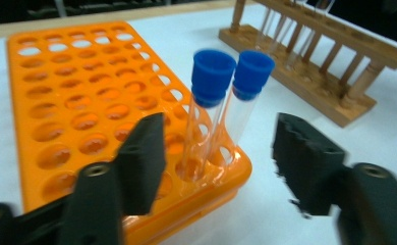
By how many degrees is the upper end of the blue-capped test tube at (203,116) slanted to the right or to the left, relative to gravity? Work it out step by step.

Ends: upper (216,50); lower (190,181)
Axis, lower to upper (right, down, forward): [0.12, -0.67, -0.74]
Up: [0.11, -0.69, -0.71]
Result: 1 deg right

